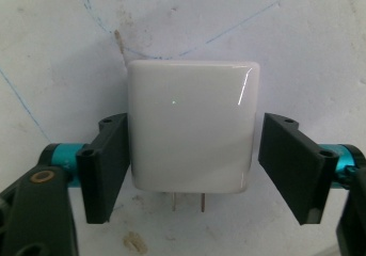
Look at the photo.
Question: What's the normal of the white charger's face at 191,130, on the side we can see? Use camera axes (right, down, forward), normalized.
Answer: (-0.04, 0.23, -0.97)

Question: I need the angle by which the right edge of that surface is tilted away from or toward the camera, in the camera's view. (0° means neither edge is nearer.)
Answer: 0 deg.

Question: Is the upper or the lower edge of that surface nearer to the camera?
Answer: The upper edge.

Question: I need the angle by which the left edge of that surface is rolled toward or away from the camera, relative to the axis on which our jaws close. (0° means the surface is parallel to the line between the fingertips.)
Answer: Away from the camera by 4 deg.

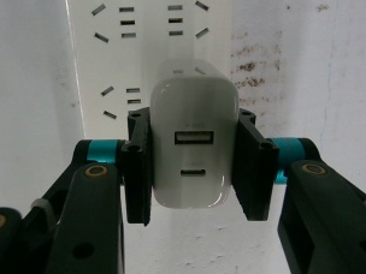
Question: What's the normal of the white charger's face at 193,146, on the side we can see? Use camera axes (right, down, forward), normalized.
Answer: (0.07, 0.34, -0.94)

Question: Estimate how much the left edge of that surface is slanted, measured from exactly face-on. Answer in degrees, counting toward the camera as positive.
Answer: 7

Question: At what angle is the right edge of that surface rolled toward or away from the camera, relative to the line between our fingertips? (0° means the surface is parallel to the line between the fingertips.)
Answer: 0 deg.

